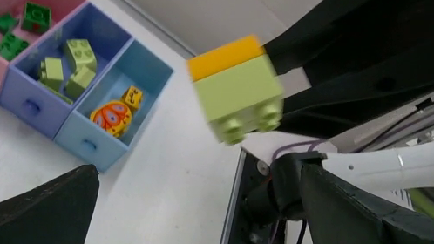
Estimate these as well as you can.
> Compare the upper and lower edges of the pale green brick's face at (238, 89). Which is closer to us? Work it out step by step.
Normal (right, down, forward): [-0.14, -0.34, -0.93]
Result: Lower
